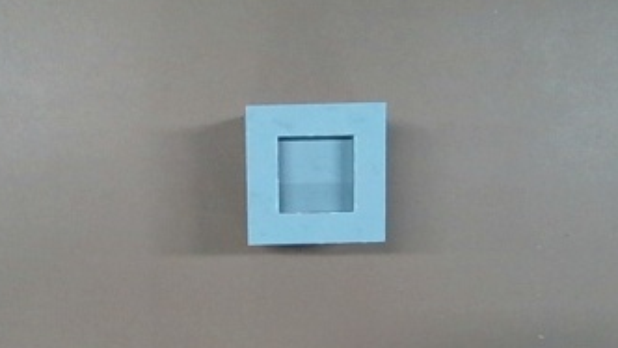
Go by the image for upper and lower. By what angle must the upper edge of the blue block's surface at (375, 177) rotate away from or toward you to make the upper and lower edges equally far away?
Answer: turn it 3° away from me
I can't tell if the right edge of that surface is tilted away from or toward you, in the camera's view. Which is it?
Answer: away from me
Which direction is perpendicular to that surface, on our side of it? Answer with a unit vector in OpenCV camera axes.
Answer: (0.13, 0.04, -0.99)
